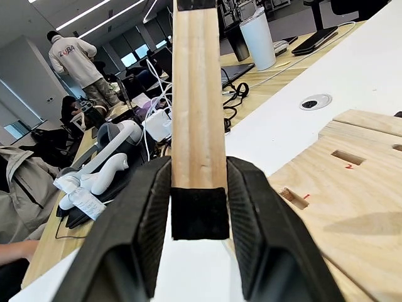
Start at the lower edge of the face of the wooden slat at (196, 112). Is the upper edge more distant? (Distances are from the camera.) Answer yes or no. yes
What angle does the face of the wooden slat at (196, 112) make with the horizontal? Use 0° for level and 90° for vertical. 47 degrees
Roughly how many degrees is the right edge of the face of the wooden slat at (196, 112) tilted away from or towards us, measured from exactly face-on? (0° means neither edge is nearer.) 4 degrees towards
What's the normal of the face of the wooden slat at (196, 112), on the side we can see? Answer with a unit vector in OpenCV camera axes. (-0.04, -0.26, -0.96)
